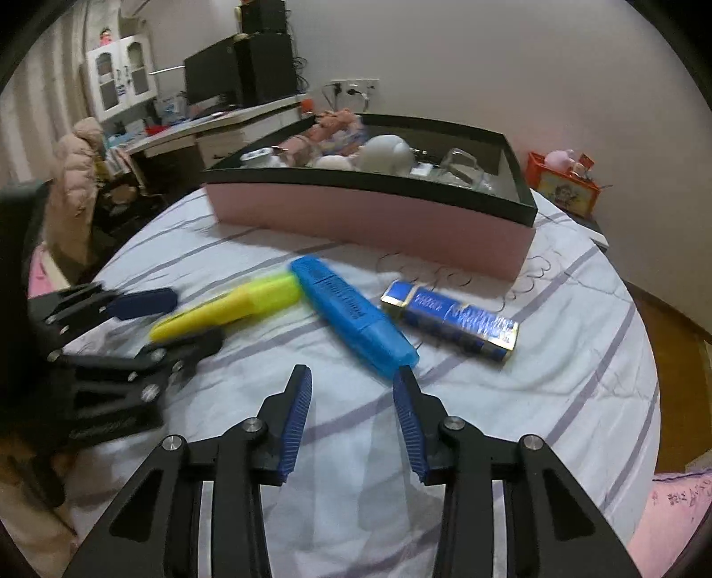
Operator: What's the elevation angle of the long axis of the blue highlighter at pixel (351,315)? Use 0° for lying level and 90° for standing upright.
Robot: 1°.
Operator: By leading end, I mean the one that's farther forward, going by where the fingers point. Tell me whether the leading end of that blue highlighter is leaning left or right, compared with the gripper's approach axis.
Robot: Left.
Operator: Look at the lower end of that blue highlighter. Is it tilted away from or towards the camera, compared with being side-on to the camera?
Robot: Towards the camera.
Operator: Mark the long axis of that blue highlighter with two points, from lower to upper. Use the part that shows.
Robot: (407,373) and (296,257)
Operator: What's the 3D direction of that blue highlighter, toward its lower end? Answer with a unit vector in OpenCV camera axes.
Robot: (0.59, 0.55, -0.58)
